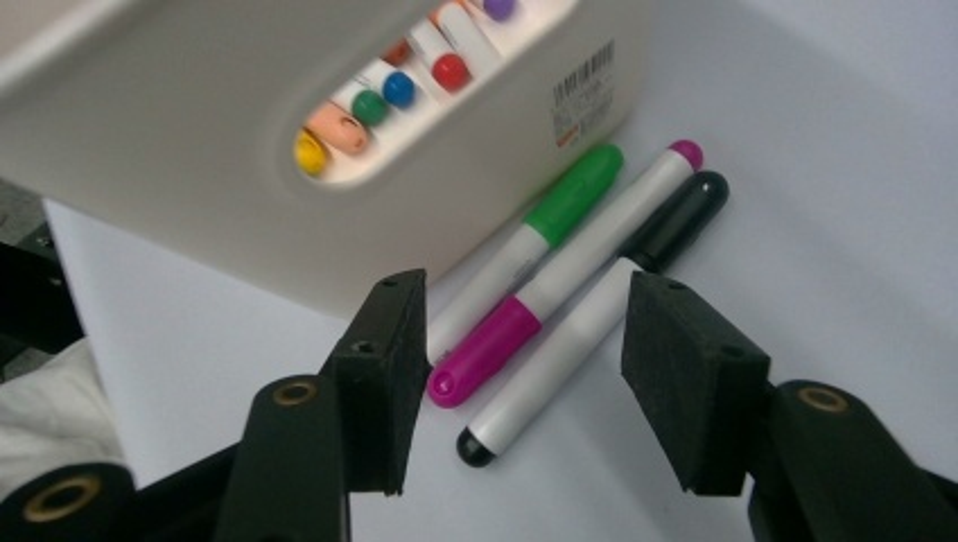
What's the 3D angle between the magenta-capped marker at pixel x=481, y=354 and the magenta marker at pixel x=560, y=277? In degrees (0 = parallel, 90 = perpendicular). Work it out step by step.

Ends: right x=527, y=309; left x=434, y=399
Axis, left to right (right, down, forward): [0.72, -0.69, 0.10]
Other ends: right x=696, y=144; left x=434, y=401
Other axis, left to right: [0.72, -0.69, 0.10]
Result: 0 degrees

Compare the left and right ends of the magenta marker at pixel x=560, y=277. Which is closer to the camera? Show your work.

Ends: right x=696, y=144; left x=434, y=401
Axis, left to right (right, down, forward): [0.72, -0.69, 0.10]
Result: the left end

